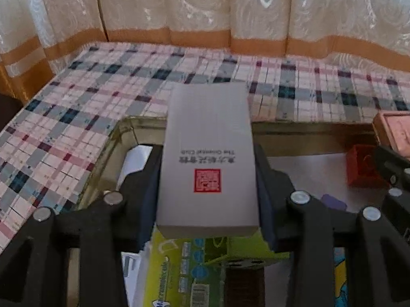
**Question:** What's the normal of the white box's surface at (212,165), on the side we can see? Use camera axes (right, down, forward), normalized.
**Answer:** x=0.01, y=-0.48, z=-0.88

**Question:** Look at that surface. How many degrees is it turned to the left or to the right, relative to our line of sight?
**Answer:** right by 2°

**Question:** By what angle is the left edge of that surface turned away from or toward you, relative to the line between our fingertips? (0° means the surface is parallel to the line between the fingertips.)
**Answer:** 0°

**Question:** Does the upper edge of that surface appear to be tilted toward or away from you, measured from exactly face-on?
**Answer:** away

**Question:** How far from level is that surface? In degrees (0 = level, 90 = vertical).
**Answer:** 9°

